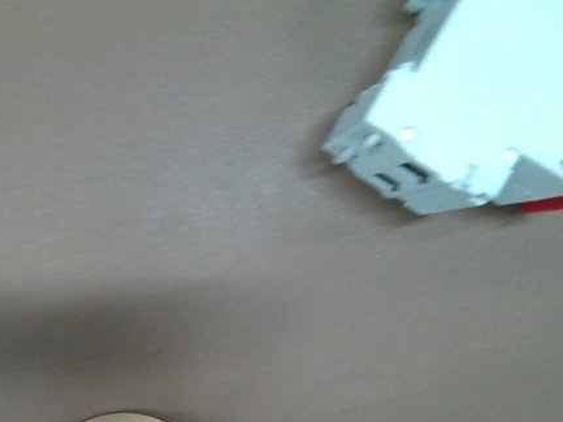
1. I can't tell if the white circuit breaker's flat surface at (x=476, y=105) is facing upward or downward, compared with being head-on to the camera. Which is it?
up
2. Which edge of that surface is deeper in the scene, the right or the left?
right
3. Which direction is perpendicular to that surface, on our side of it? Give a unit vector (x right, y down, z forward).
(0.26, -0.10, -0.96)
